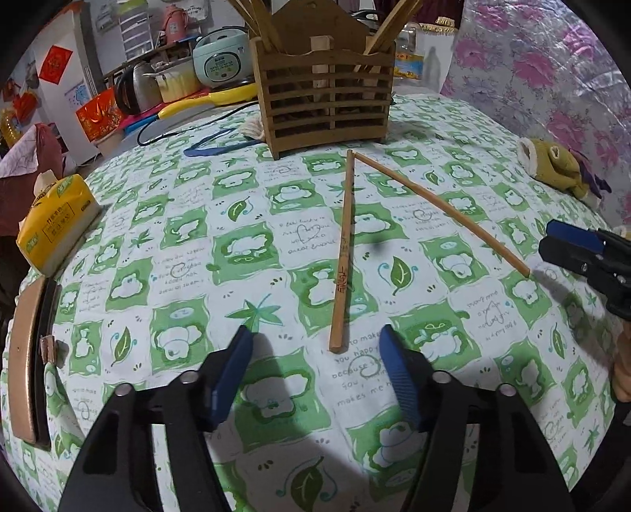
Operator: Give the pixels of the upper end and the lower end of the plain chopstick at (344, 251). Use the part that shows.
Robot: (350, 149) and (335, 353)
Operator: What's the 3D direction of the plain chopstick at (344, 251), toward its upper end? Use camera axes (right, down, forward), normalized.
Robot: (0.13, -0.76, 0.64)
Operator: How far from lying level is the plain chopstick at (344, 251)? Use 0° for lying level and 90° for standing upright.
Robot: 1°
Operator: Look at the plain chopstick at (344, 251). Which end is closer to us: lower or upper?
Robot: The lower end
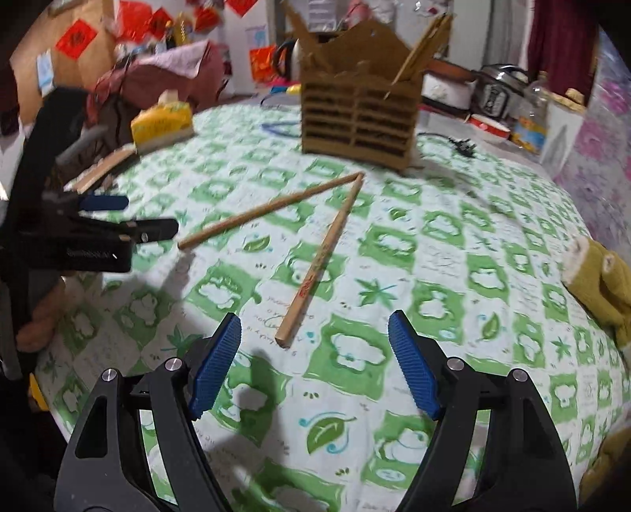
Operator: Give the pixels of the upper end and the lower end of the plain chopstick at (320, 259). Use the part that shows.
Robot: (362, 174) and (277, 344)
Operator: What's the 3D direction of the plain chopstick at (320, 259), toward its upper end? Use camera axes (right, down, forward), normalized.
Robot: (0.36, -0.68, 0.65)
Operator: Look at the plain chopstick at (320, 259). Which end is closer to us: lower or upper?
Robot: The lower end
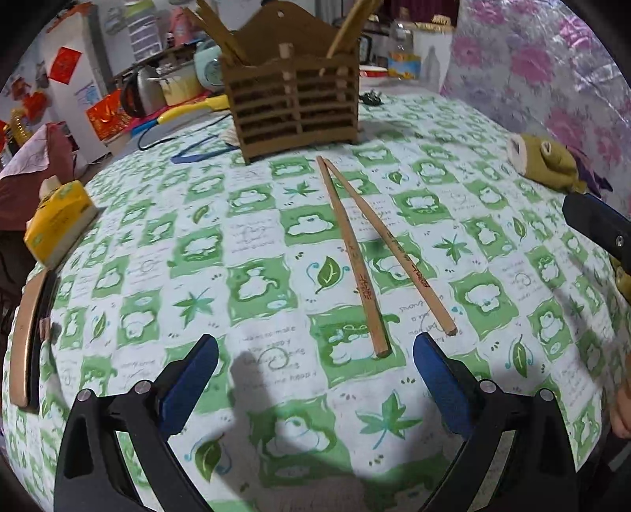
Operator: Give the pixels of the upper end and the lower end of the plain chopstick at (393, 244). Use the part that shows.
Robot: (323, 159) and (453, 335)
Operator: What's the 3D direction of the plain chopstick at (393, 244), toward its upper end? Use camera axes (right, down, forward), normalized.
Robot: (-0.33, -0.71, 0.63)
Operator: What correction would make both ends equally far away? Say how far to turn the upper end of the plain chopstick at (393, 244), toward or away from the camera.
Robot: Turn it 40° toward the camera
